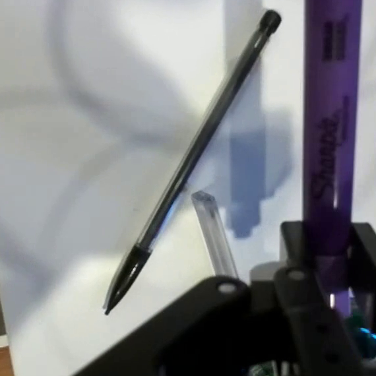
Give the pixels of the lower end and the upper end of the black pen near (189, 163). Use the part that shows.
(104, 314) and (274, 10)

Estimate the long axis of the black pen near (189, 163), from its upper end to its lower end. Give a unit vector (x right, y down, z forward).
x=-0.49, y=0.87, z=0.00

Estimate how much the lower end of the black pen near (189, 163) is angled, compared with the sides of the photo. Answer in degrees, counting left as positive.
29

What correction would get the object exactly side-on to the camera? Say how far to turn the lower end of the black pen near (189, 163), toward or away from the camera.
Turn it away from the camera by 3 degrees

